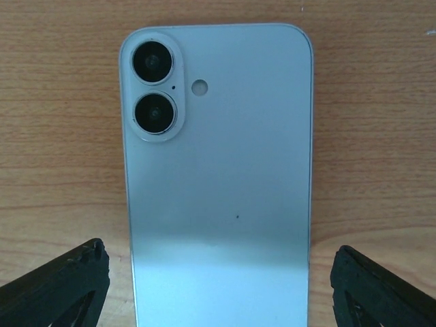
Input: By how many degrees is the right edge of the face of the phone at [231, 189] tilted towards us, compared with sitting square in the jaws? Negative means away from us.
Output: 0
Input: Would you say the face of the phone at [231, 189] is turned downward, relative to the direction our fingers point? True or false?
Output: False
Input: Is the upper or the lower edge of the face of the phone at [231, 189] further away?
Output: The lower edge
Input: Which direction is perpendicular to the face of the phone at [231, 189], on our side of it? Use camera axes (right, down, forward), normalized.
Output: (-0.01, 0.14, -0.99)
